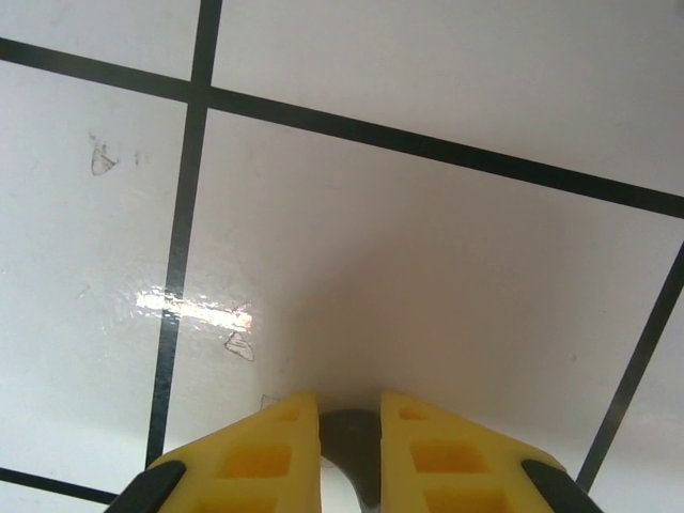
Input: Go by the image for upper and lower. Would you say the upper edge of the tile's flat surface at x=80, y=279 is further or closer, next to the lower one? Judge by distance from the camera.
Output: closer
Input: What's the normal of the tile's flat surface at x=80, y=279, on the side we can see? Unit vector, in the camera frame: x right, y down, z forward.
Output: (-0.06, 0.24, -0.97)
